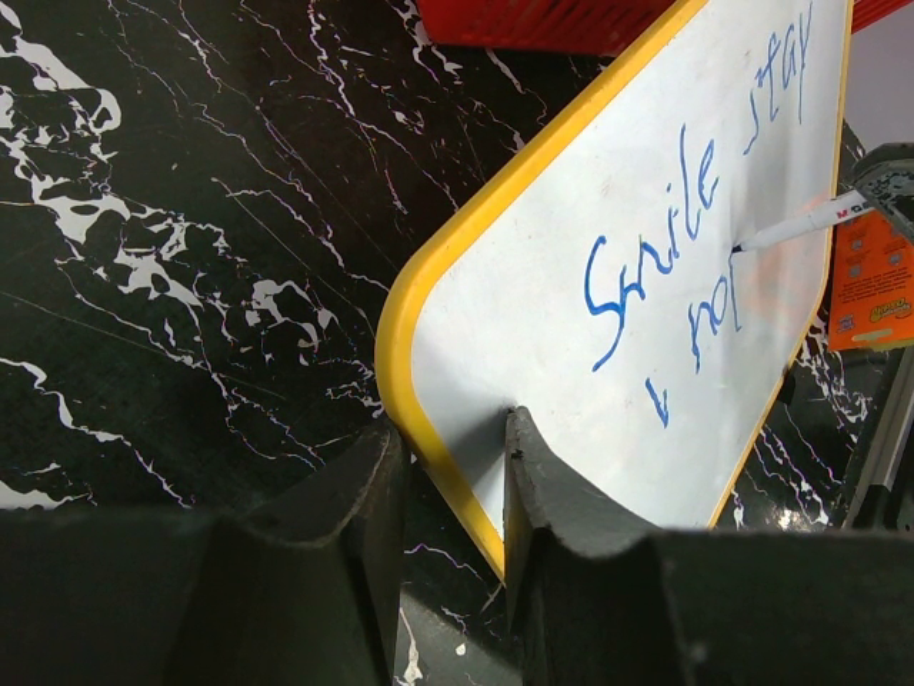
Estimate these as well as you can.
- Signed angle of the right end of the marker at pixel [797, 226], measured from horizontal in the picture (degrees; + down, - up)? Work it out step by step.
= Ends: right [869, 199]; left [732, 251]
Result: -21
